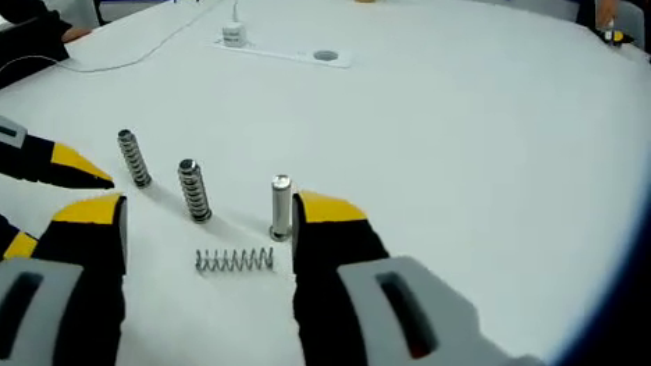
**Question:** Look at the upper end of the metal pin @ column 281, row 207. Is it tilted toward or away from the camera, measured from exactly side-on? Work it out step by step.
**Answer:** Ends: upper column 280, row 174; lower column 281, row 239
Axis, lower to upper (right, down, forward): x=0.06, y=-0.68, z=-0.73
Result: toward the camera

